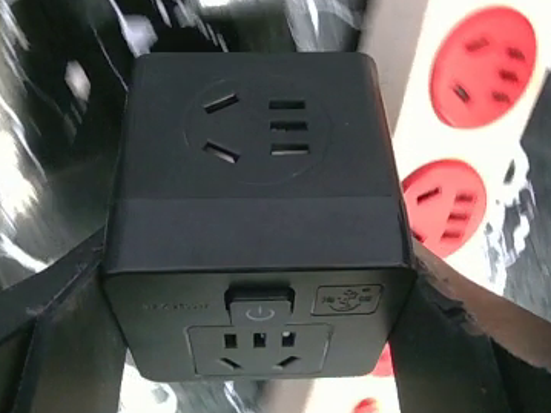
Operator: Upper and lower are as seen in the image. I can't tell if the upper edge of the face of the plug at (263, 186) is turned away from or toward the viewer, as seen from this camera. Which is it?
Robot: away from the viewer
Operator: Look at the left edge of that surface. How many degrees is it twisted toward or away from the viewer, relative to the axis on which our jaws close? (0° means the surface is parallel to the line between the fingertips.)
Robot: toward the viewer by 1 degree
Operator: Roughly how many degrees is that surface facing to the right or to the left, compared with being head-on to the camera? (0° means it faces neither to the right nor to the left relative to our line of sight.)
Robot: to the right by 1 degree
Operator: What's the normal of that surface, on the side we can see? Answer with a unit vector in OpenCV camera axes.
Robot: x=0.03, y=-0.57, z=-0.82
